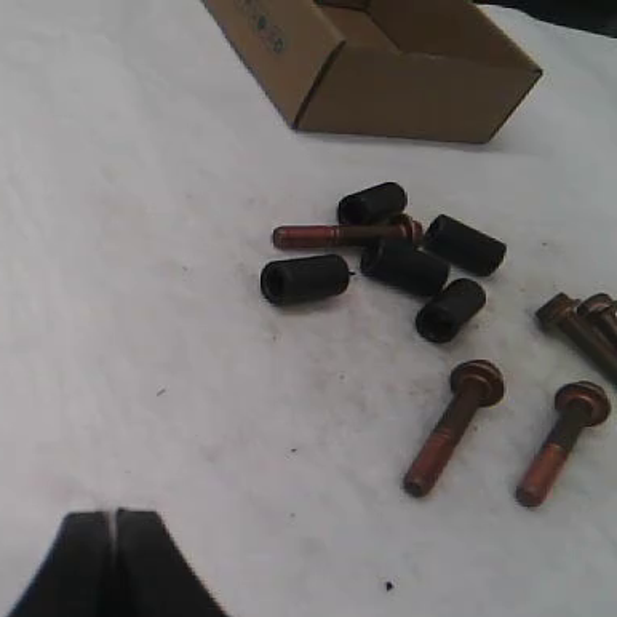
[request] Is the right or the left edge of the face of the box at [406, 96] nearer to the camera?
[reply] left
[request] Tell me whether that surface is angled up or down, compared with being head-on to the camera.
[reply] down
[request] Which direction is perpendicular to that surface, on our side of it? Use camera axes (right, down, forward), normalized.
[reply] x=0.43, y=0.74, z=-0.51
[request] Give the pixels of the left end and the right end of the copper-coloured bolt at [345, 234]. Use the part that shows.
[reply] [272, 241] and [422, 228]
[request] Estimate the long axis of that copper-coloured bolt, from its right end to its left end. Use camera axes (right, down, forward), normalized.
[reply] x=-0.82, y=0.10, z=-0.56
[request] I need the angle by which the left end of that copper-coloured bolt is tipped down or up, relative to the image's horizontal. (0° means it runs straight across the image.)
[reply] down by 5 deg
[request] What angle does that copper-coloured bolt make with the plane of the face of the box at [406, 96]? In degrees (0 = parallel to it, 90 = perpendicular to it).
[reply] 0 deg
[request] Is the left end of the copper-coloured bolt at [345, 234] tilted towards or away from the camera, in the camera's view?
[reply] towards
